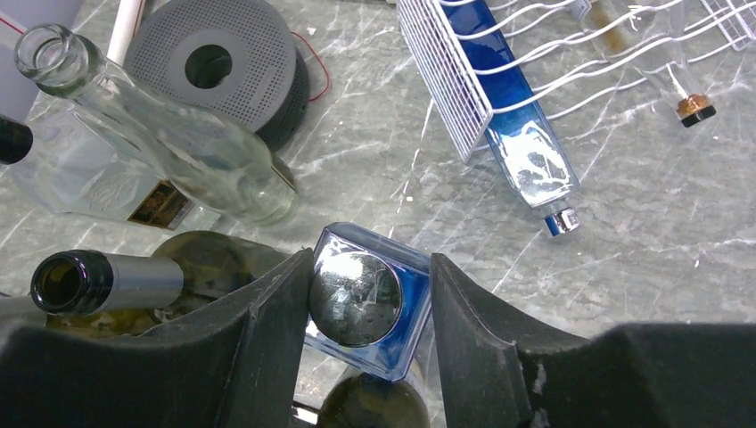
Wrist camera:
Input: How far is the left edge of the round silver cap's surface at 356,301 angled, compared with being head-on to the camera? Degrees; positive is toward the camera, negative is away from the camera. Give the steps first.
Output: Normal (right, down, forward): (-0.01, -0.17, -0.99)
Result: -4
